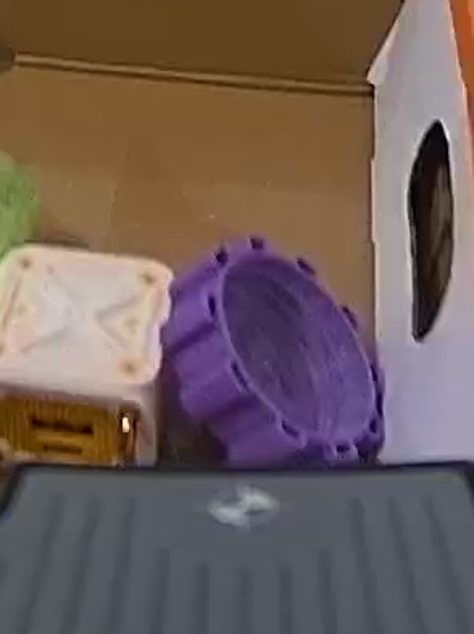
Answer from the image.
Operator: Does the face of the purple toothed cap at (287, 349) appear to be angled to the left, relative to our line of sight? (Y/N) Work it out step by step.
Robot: Normal (right, down, forward): x=0.70, y=-0.47, z=-0.54
Result: N
